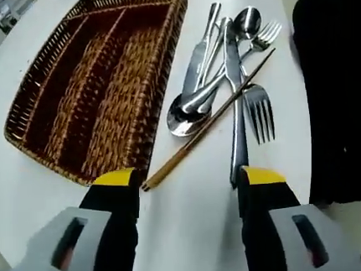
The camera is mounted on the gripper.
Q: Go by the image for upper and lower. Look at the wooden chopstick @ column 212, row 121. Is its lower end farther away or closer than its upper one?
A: closer
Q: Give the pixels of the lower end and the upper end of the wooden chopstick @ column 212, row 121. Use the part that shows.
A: column 143, row 190 and column 274, row 47
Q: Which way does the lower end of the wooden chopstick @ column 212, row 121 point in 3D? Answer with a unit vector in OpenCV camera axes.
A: x=-0.70, y=0.71, z=-0.09
